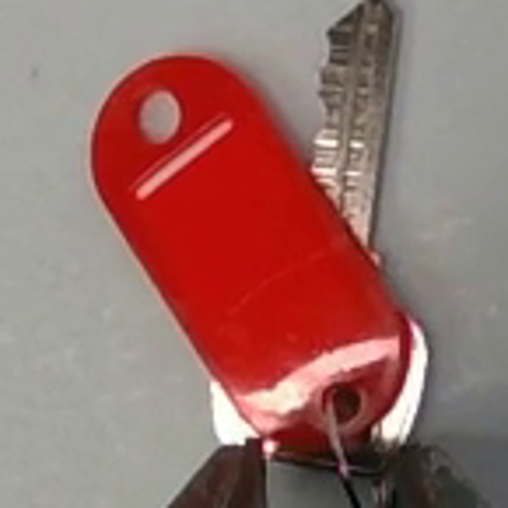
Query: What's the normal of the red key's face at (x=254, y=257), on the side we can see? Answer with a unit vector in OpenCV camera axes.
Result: (-0.35, -0.07, -0.93)
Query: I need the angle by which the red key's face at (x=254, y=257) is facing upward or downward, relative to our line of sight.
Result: up by 4°
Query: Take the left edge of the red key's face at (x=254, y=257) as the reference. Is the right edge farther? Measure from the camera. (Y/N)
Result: N
